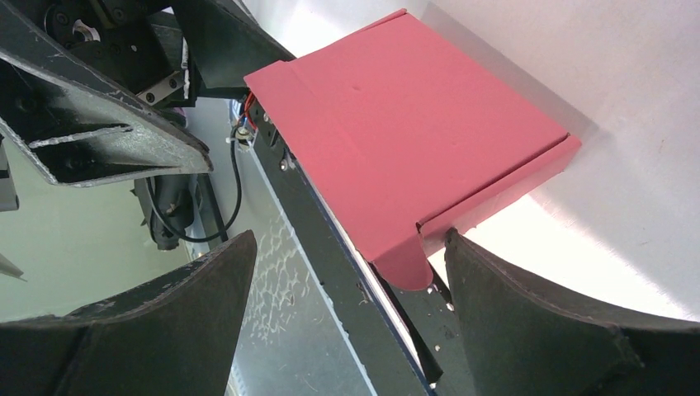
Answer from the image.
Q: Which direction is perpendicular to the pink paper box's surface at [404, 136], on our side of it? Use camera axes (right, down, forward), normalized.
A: (-0.12, -0.50, -0.85)
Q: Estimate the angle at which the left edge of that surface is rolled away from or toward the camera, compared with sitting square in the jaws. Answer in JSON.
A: {"direction": "away", "degrees": 7}
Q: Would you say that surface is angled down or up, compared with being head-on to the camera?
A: Up.
